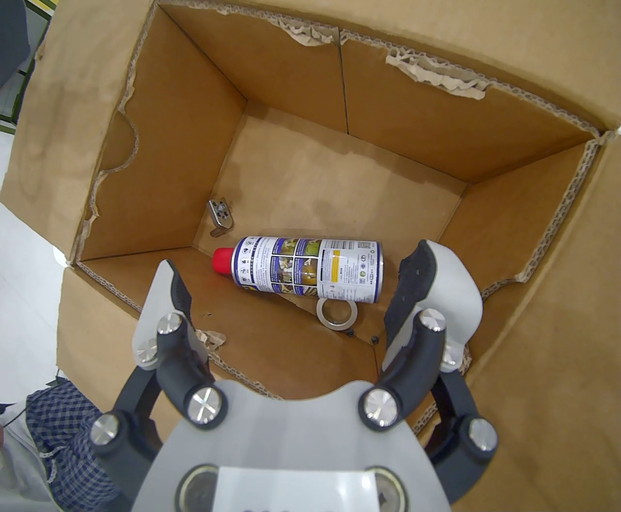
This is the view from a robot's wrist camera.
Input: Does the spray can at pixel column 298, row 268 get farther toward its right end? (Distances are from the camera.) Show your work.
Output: Ends: right column 382, row 273; left column 212, row 262
Axis, left to right (right, down, forward): [0.97, 0.05, -0.22]
Result: no
